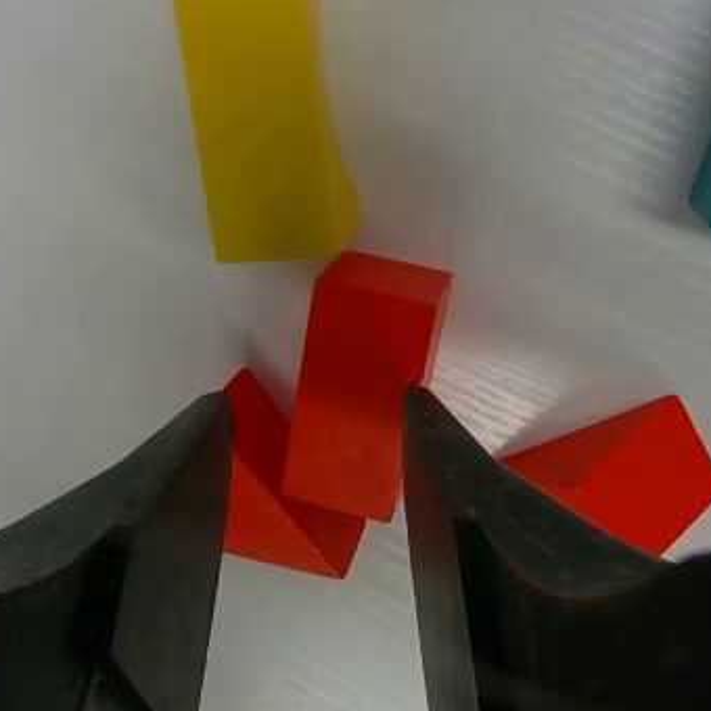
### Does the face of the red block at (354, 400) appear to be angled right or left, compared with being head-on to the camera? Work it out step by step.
Normal (right, down, forward): (-0.22, 0.34, -0.91)
Result: left

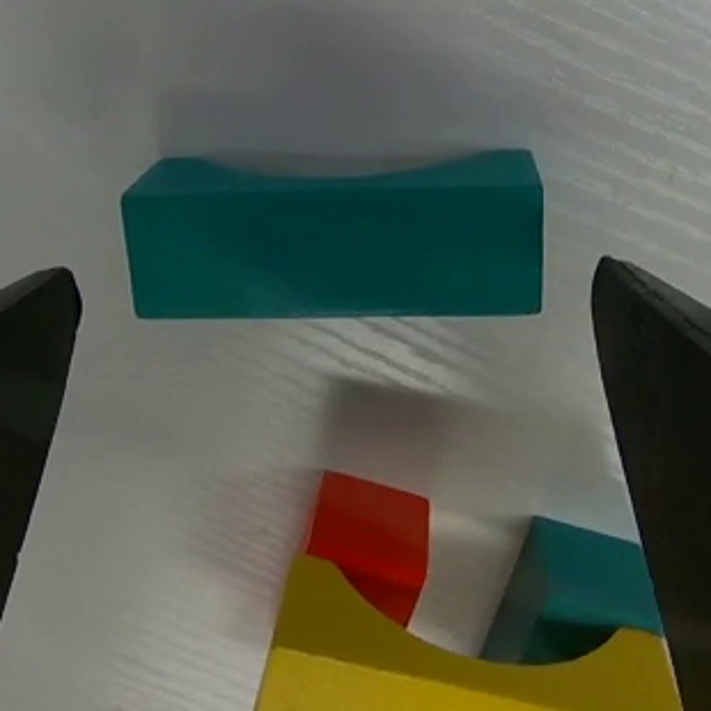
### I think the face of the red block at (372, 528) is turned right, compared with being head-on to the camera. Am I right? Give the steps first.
Normal (right, down, forward): (0.22, -0.85, -0.49)
Result: yes

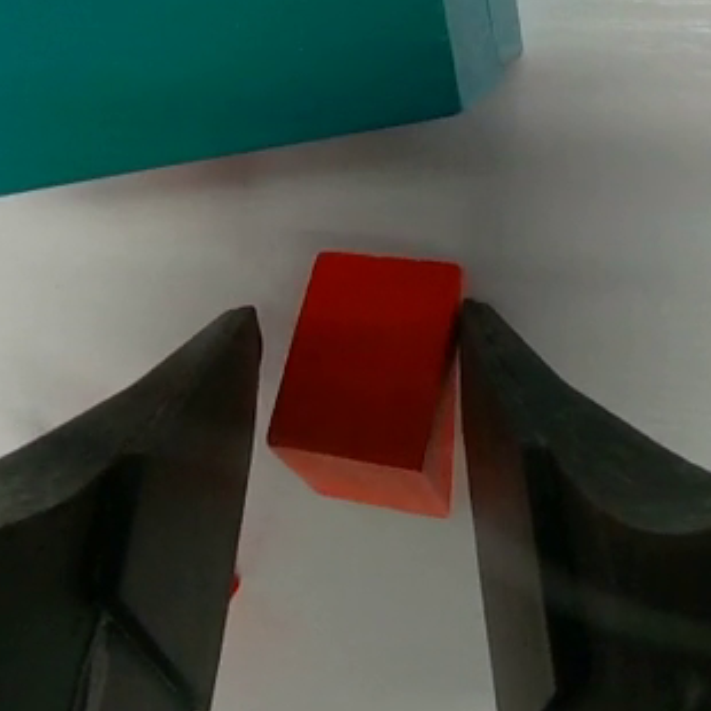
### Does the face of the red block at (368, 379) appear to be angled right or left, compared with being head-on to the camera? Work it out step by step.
Normal (right, down, forward): (-0.20, -0.35, -0.91)
Result: left

